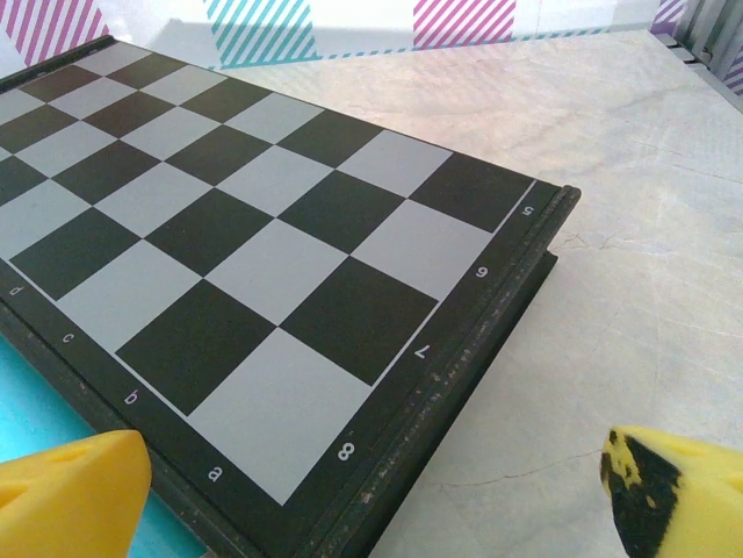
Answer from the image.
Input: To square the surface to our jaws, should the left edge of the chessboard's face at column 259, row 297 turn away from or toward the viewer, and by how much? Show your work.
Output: Normal (right, down, forward): x=-0.06, y=-0.65, z=-0.76
Line between the fingertips: x=1.00, y=-0.01, z=0.00
Result: Turn it toward the viewer by 3°.
